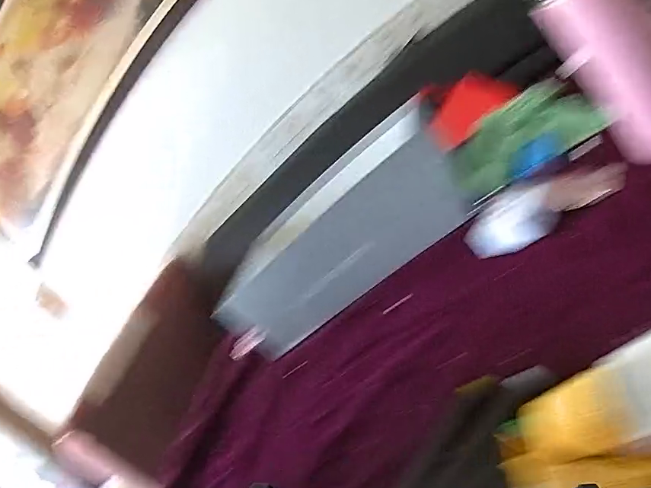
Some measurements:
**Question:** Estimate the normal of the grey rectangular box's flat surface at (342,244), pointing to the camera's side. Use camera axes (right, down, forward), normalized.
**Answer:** x=-0.17, y=0.47, z=-0.86

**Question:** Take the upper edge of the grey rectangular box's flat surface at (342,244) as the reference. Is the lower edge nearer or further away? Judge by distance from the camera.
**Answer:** Further away

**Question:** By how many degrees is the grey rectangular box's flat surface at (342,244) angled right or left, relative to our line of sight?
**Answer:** Left by 9°

